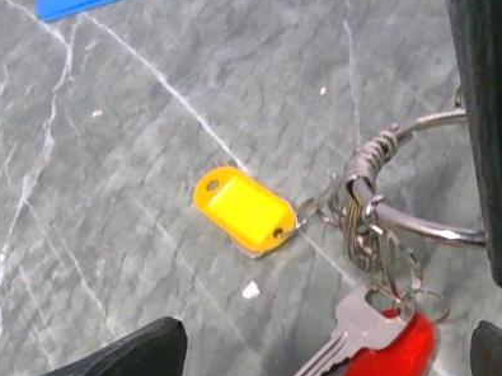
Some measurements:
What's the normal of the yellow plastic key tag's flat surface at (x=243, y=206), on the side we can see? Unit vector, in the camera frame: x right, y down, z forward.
[-0.35, -0.57, -0.74]

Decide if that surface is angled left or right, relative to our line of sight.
left

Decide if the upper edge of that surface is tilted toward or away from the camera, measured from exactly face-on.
away

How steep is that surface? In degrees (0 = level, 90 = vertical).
3 degrees

